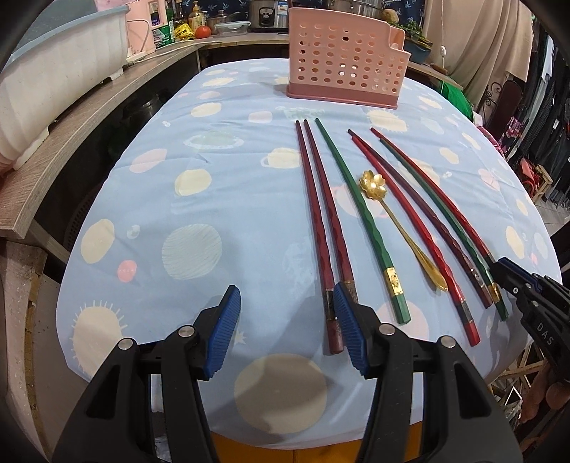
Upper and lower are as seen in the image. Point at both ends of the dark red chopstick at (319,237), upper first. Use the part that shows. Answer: (297,120) and (336,353)
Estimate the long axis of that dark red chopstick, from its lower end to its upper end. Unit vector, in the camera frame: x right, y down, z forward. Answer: x=-0.06, y=-0.84, z=0.54
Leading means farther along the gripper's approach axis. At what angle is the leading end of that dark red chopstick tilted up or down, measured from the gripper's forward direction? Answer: 42 deg up
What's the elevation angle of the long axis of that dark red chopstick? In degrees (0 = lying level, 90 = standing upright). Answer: 0 deg
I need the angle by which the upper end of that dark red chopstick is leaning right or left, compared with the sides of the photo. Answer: 10 deg left
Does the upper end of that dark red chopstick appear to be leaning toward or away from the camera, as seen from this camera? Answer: away from the camera
